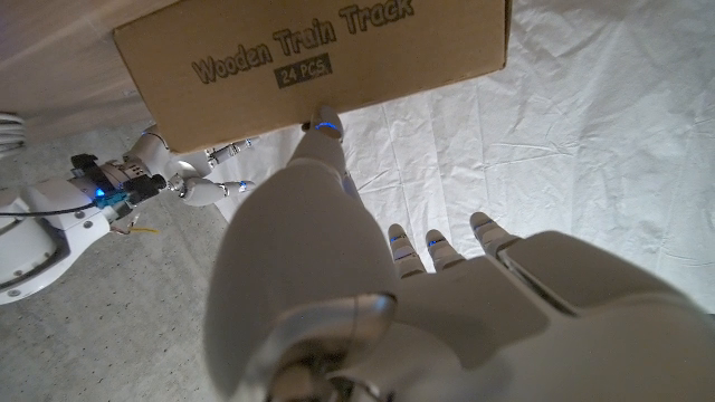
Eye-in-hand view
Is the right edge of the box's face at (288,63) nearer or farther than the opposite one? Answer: Nearer.
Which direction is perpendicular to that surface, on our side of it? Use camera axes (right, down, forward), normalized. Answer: x=-0.11, y=0.42, z=-0.90
